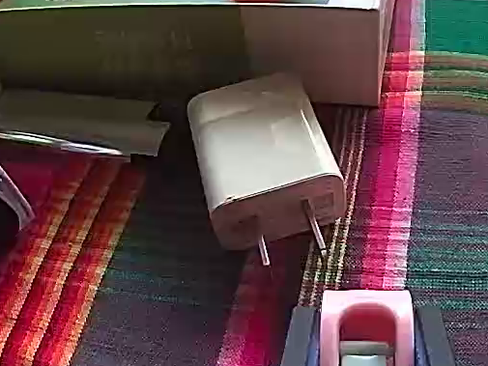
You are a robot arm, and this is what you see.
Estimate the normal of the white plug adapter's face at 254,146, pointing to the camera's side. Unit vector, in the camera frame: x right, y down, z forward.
(-0.16, -0.63, -0.76)
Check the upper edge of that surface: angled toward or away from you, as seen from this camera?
away
